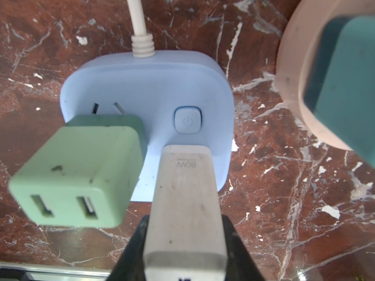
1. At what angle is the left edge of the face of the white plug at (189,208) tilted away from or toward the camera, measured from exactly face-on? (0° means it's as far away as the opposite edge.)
5 degrees toward the camera
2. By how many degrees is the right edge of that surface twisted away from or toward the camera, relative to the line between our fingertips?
3 degrees away from the camera
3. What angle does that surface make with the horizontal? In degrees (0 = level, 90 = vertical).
89 degrees
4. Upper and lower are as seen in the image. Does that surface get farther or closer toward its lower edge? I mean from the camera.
Closer
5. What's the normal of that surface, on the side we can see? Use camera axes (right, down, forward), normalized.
(0.07, -0.78, -0.62)
